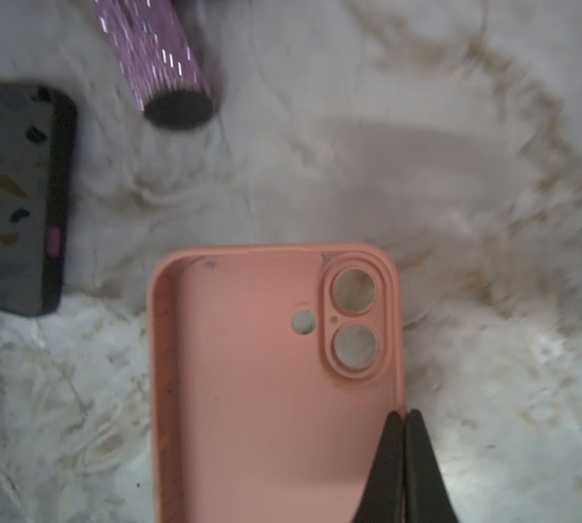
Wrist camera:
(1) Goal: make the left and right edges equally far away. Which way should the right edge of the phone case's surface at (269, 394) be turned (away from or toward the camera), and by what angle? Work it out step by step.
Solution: Normal (right, down, forward): x=-0.32, y=0.02, z=-0.95
Result: Turn it away from the camera by 22°
